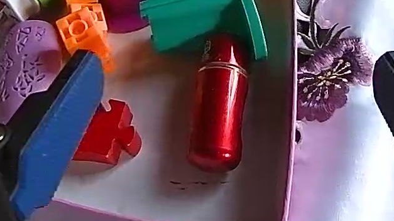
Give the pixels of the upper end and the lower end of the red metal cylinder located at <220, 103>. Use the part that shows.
<228, 34> and <212, 171>

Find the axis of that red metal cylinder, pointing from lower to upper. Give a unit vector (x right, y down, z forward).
x=0.14, y=-0.90, z=0.41

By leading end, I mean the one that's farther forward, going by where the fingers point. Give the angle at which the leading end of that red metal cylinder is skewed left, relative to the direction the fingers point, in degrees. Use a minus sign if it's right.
-5

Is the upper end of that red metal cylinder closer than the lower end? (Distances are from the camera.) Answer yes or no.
No.

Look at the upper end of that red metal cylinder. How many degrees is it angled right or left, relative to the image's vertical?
Right by 7 degrees.

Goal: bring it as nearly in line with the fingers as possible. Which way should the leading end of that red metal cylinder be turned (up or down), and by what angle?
Turn it down by 26 degrees.

